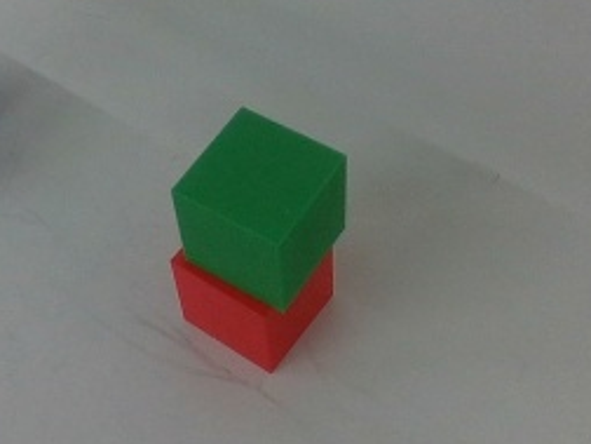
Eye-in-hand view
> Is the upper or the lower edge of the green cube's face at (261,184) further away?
the upper edge
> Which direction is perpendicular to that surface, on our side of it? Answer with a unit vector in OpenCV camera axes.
[-0.02, -0.52, -0.86]
